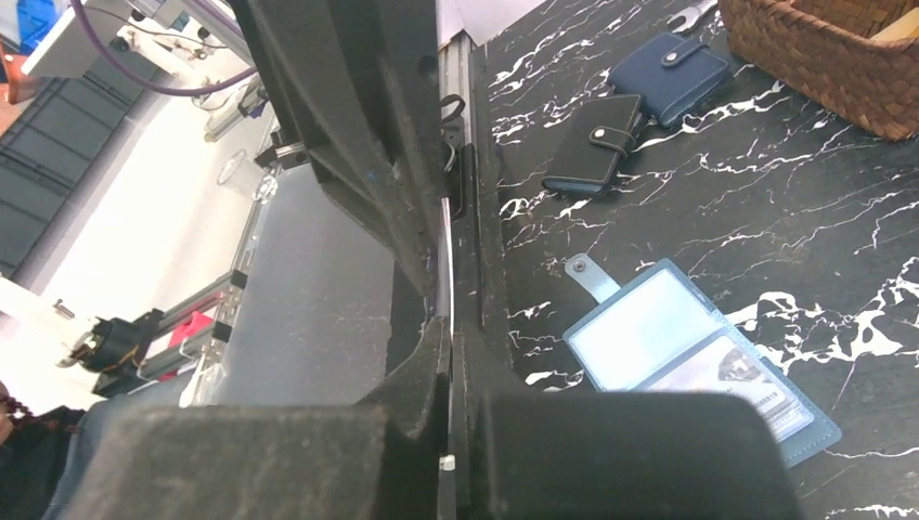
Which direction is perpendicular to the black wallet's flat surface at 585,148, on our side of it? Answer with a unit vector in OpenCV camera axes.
(-0.62, -0.43, -0.66)
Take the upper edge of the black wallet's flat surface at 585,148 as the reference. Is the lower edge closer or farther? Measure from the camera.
Closer.
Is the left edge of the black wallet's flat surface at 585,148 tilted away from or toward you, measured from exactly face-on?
Away.
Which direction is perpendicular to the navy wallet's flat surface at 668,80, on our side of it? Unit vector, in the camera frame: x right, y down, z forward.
(-0.58, -0.46, -0.67)
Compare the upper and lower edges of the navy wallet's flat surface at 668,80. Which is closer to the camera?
Lower.
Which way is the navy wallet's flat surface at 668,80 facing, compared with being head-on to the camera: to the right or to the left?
Left.
